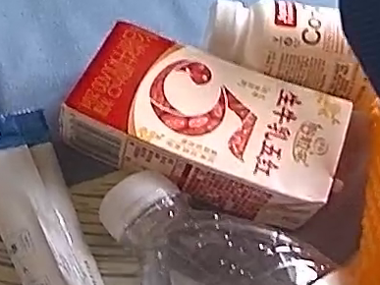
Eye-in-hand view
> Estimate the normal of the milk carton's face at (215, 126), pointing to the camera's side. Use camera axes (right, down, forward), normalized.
(0.18, -0.43, -0.88)
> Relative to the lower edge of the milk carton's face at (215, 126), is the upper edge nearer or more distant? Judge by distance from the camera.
more distant
